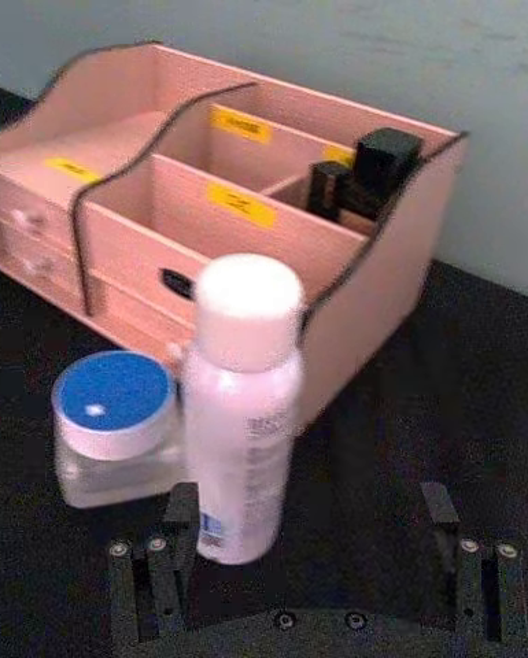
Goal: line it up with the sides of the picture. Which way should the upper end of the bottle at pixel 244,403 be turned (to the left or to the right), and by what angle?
Turn it 2 degrees to the left.
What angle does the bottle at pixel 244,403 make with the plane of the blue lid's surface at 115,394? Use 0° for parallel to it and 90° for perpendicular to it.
85 degrees.
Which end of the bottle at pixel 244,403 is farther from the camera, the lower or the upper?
The lower end.
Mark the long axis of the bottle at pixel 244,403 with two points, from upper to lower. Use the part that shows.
248,254 and 239,564
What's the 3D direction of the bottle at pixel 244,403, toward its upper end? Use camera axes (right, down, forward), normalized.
[0.04, -0.83, -0.55]
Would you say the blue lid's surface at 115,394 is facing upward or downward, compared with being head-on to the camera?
Upward.
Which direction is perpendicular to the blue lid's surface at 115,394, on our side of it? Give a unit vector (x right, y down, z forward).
[0.06, -0.78, -0.62]
